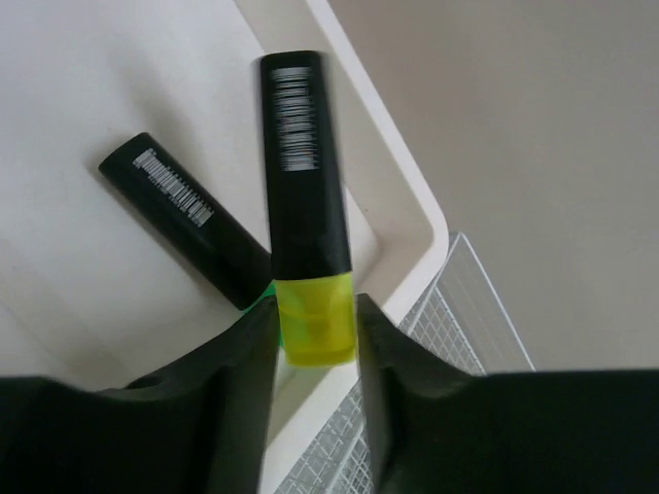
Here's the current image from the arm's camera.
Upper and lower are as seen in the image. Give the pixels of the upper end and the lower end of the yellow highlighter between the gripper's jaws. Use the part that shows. [287, 52] and [323, 366]
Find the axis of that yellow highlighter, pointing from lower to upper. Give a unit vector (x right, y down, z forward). x=-0.11, y=-0.99, z=-0.11
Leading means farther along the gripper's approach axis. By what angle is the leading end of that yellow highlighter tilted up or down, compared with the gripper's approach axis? up by 47°
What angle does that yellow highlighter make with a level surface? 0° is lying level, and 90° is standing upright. 13°
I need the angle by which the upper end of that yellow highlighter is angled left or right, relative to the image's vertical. left by 7°
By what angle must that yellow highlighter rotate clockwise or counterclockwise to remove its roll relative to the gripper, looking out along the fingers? turn it clockwise by 7°
